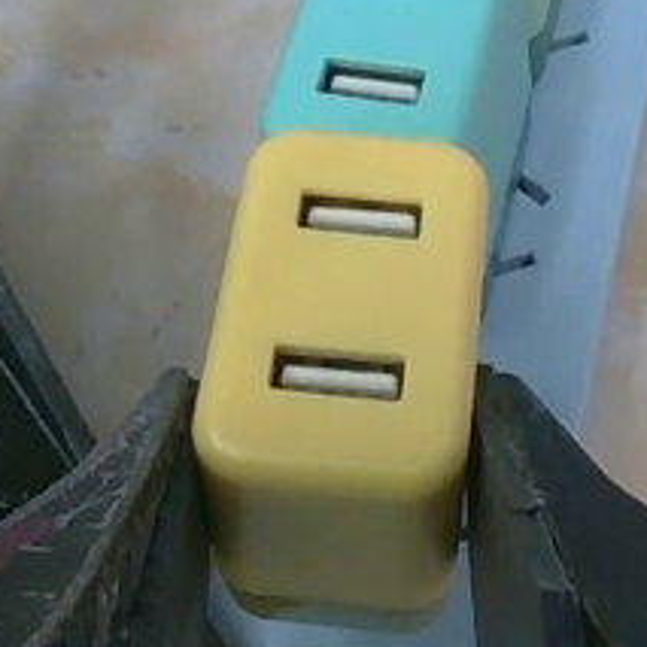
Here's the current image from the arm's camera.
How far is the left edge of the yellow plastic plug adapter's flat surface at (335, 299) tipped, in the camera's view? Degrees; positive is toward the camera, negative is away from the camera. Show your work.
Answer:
Normal (right, down, forward): (-0.03, -0.45, -0.89)
Result: -2
